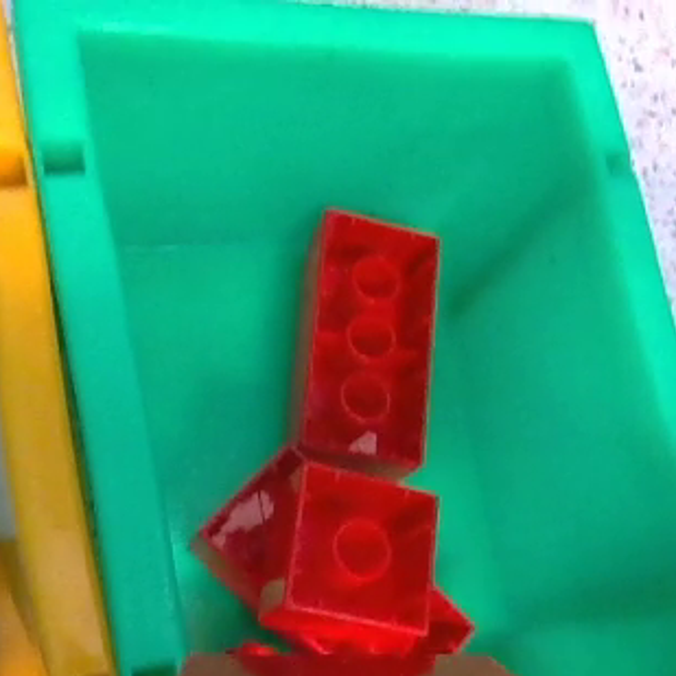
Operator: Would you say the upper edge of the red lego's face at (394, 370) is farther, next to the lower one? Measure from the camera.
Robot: yes
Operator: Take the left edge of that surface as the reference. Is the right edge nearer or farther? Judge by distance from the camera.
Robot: farther
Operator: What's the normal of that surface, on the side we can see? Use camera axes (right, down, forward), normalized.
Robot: x=0.29, y=-0.38, z=-0.88
